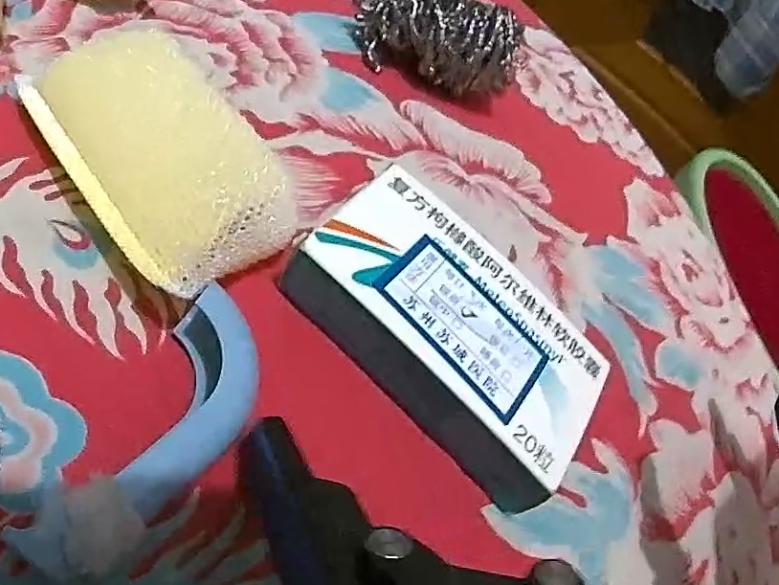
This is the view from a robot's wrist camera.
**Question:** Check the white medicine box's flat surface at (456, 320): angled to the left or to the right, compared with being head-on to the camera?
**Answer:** to the right

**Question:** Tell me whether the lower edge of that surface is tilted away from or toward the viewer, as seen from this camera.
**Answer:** toward the viewer

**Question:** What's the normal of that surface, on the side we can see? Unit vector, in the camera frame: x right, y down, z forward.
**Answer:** (0.42, -0.52, -0.74)

